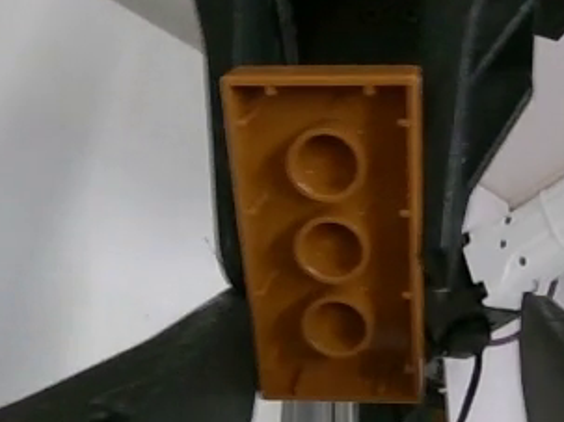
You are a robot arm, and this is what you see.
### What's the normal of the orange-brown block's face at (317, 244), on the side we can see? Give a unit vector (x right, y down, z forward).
(-0.24, 0.35, -0.90)

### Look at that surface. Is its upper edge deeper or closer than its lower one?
closer

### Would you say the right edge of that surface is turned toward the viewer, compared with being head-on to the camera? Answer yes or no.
yes

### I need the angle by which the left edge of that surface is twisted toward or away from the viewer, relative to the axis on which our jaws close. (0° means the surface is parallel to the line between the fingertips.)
4 degrees away

